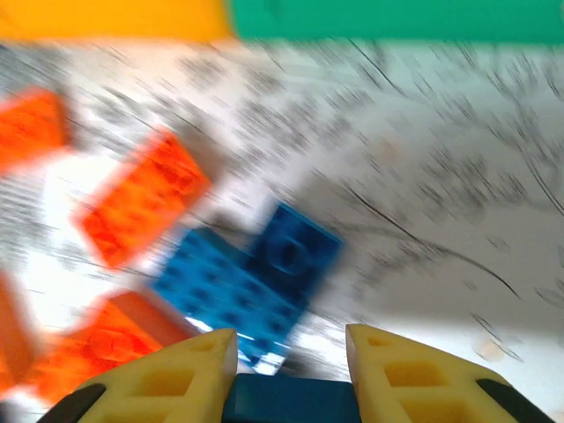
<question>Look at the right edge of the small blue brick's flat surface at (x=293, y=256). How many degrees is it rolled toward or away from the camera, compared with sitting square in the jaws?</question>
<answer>Toward by 20 degrees.</answer>
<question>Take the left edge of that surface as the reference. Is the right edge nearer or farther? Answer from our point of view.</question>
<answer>Nearer.</answer>
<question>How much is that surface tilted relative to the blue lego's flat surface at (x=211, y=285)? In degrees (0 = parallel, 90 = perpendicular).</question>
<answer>6 degrees.</answer>
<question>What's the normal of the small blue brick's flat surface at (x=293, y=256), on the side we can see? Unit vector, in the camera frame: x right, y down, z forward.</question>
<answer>(-0.36, 0.01, -0.93)</answer>
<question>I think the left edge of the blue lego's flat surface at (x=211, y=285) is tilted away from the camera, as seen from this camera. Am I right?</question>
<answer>Yes.</answer>
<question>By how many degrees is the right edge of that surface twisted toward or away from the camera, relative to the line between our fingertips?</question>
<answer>Toward by 15 degrees.</answer>
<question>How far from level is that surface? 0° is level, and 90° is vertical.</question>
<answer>1 degree.</answer>
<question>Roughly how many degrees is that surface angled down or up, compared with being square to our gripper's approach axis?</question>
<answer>Up by 26 degrees.</answer>
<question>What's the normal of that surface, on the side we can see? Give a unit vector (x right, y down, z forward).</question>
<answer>(-0.26, -0.01, -0.96)</answer>
